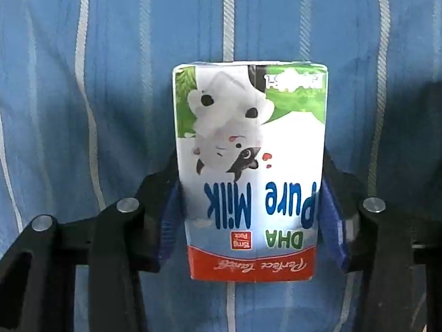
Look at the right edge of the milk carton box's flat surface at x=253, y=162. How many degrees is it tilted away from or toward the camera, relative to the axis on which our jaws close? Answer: 3 degrees toward
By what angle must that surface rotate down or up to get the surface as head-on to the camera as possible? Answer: turn it 20 degrees up
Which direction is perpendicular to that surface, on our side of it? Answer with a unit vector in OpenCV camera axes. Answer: x=-0.13, y=0.35, z=-0.93
